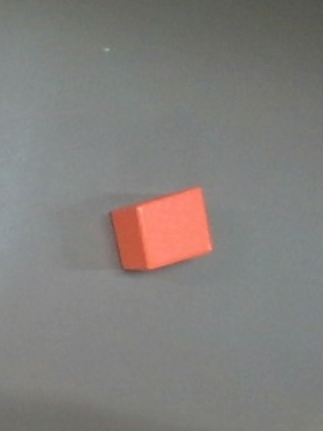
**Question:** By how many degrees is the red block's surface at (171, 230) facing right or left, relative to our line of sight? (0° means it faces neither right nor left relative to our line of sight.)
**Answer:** Right by 26°.

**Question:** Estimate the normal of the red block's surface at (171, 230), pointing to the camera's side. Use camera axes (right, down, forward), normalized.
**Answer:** x=0.43, y=-0.06, z=-0.90

